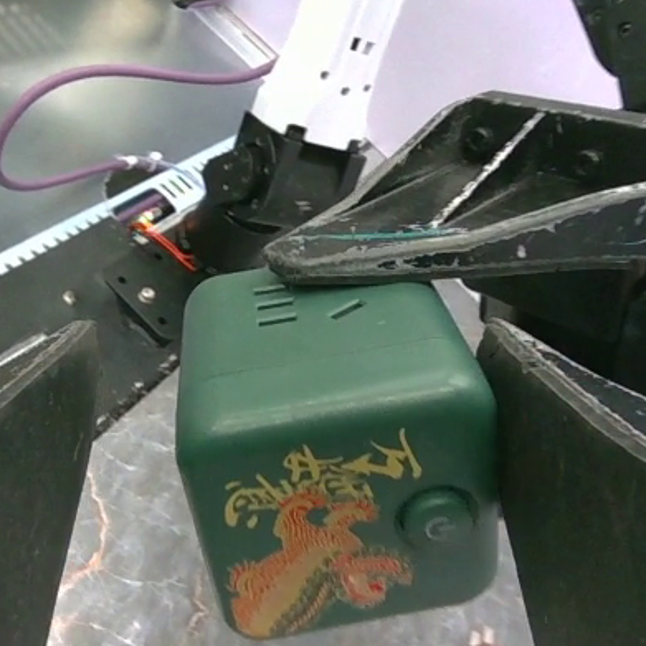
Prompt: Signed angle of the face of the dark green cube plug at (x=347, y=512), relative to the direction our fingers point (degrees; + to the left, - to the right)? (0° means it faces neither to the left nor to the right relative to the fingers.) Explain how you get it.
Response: Normal (right, down, forward): x=0.11, y=0.48, z=-0.87
Fingers: x=-0.02, y=-0.83, z=0.55
Result: -5

